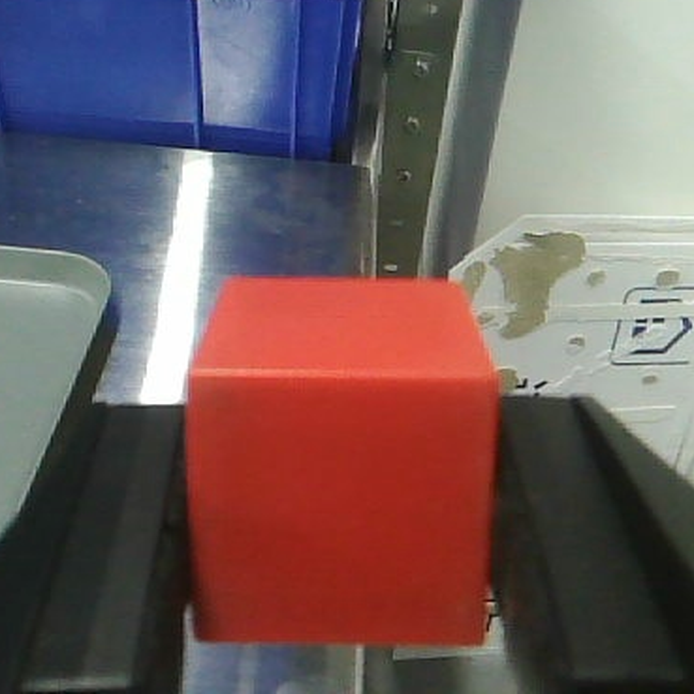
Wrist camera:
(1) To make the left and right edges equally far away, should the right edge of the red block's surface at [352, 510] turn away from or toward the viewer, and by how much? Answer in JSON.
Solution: {"turn": "toward", "degrees": 5}
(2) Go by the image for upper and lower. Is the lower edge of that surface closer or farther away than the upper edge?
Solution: farther away
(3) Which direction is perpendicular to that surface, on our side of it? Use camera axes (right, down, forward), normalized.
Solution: (0.06, 0.51, -0.86)
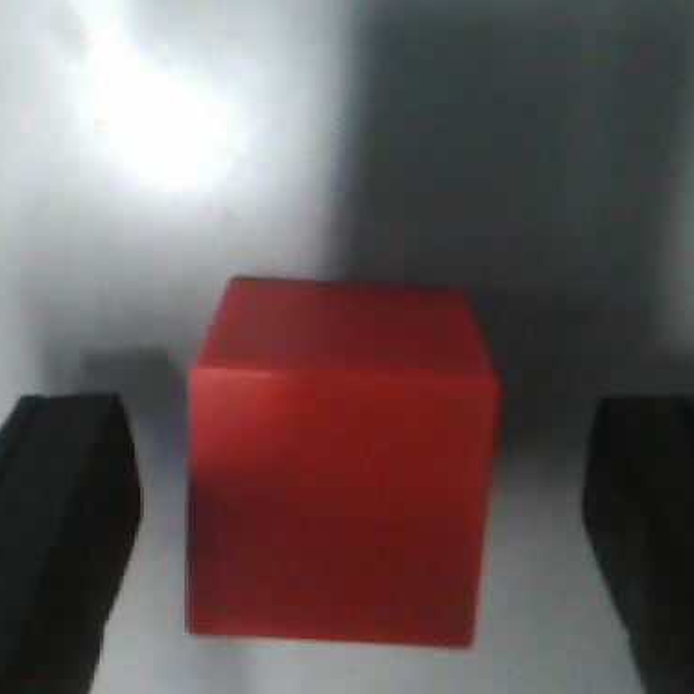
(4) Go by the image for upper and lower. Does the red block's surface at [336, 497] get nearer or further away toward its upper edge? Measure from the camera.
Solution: nearer
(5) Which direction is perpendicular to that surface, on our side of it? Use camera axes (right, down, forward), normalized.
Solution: (0.00, 0.33, -0.94)
